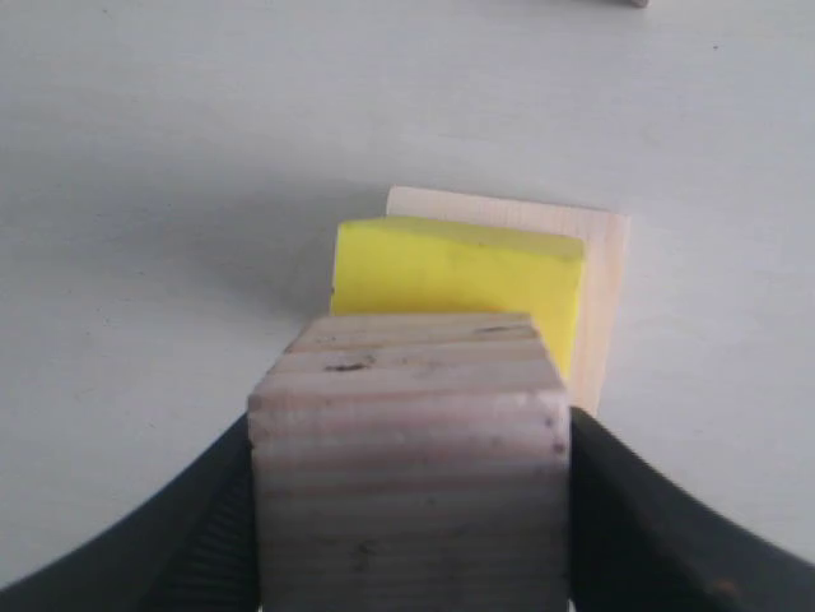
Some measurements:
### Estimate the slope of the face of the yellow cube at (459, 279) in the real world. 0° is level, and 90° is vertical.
1 deg

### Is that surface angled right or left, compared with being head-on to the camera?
left

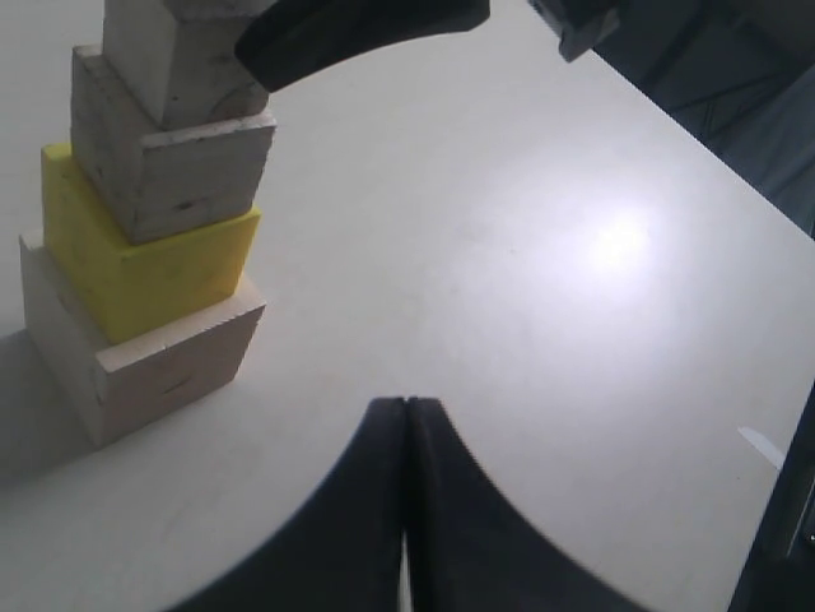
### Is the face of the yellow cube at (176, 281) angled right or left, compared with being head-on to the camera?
right

